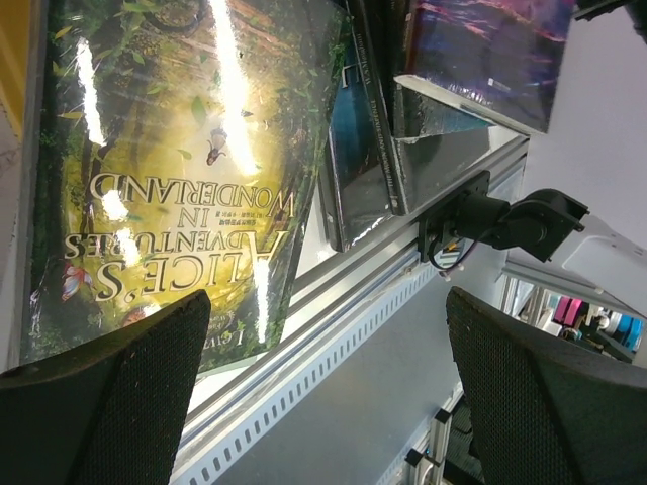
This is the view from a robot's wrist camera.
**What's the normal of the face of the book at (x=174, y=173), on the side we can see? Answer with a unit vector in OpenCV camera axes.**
[0.74, 0.31, -0.59]

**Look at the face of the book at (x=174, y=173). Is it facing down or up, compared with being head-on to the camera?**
Down

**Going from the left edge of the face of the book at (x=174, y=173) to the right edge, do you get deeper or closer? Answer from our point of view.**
Deeper

